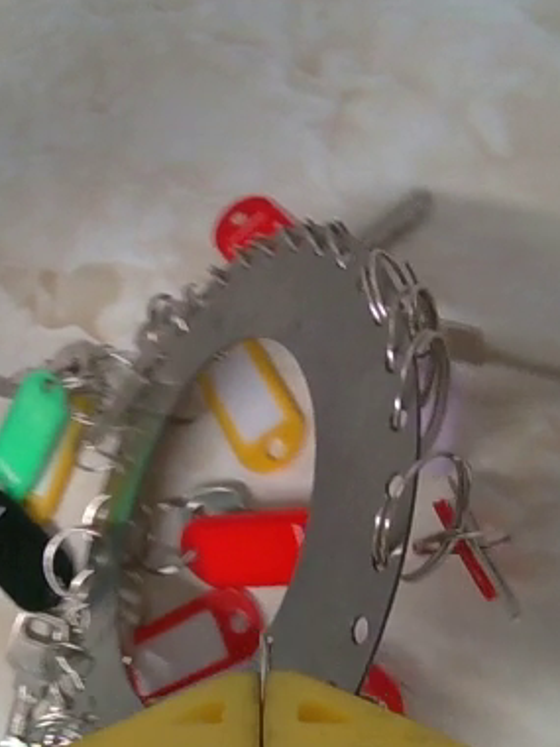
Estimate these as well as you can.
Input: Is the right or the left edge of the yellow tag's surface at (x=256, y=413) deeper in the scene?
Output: the left edge
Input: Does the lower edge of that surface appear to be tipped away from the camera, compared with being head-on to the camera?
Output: no
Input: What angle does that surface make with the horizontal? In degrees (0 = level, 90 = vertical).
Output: 1°
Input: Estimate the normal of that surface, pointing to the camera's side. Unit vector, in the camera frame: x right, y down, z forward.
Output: x=-0.42, y=-0.28, z=-0.86
